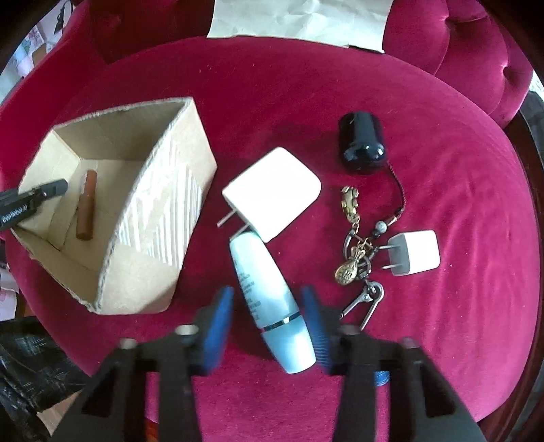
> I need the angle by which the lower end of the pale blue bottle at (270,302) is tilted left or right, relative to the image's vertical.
24° right
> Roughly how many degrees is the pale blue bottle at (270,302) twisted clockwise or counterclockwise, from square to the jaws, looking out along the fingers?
28° counterclockwise
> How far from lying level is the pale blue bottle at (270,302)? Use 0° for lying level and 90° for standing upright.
4°
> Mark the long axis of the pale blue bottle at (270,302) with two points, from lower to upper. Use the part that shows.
(303,371) and (240,231)
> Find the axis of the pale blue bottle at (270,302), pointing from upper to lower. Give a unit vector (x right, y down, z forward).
(0.41, 0.84, -0.35)
